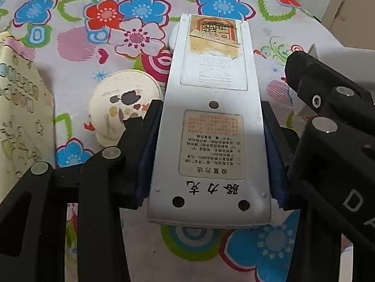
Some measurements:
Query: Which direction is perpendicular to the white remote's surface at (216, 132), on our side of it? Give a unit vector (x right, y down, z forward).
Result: x=0.07, y=-0.44, z=-0.90
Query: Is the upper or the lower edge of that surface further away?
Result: upper
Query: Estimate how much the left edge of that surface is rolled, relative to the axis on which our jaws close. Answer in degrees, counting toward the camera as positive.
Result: 7
